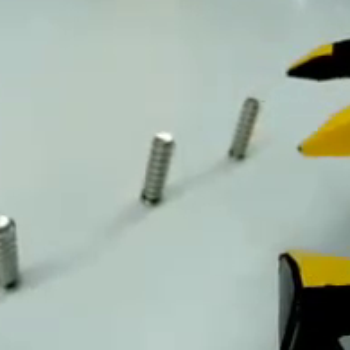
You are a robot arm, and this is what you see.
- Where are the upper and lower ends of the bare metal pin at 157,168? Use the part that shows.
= 165,132 and 150,204
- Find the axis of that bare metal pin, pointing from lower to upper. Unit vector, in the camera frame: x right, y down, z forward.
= x=0.18, y=-0.77, z=-0.61
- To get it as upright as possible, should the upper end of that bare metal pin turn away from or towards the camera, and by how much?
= Turn it towards the camera by 1 degree
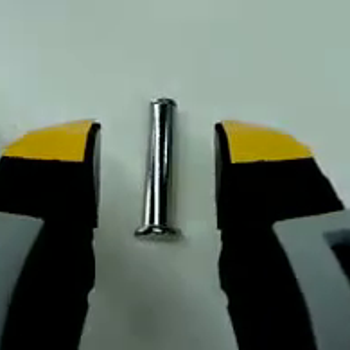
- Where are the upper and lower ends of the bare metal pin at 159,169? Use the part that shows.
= 162,99 and 155,238
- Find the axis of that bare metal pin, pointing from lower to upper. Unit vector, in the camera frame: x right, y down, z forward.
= x=0.02, y=-0.94, z=0.35
